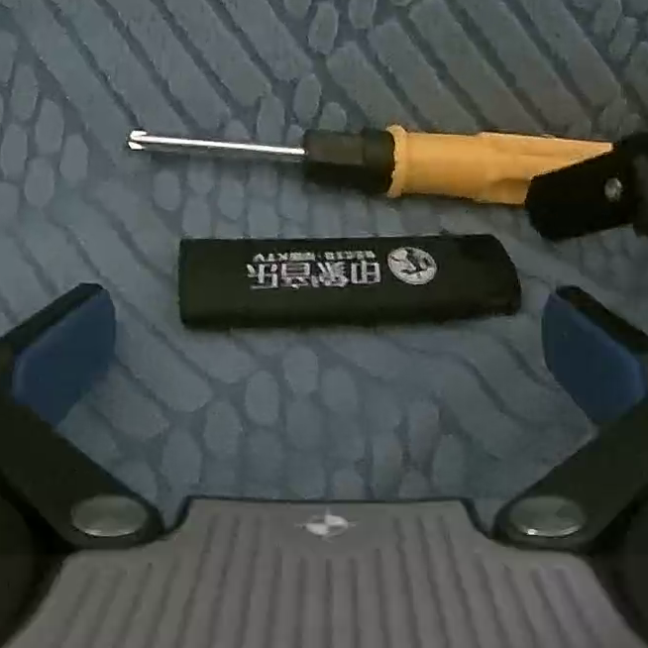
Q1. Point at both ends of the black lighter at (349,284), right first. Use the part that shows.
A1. (521,280) and (177,282)

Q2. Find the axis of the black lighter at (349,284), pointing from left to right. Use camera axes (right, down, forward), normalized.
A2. (0.98, -0.02, 0.21)

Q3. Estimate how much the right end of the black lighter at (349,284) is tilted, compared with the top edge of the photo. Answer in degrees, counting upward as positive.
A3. 0

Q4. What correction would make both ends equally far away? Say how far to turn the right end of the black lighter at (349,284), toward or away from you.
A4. turn it toward me by 15 degrees

